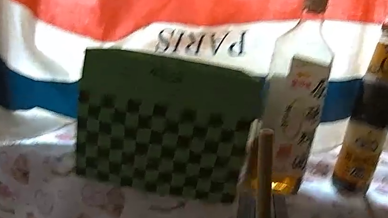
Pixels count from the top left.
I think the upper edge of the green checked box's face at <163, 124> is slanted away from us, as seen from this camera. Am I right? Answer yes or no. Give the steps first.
Normal (right, down, forward): [-0.04, 0.21, -0.98]
Result: no
